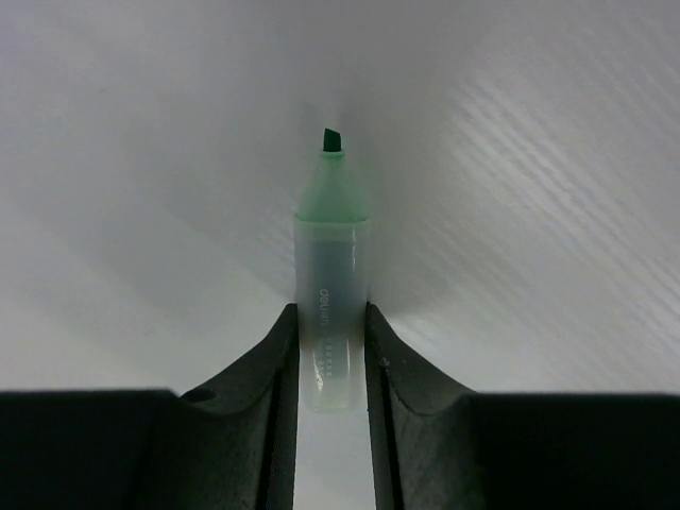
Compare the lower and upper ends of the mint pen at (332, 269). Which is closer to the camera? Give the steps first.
Ends: upper (334, 130); lower (331, 411)
Axis, lower to upper (right, down, forward): (0.02, -0.92, -0.39)
Result: upper
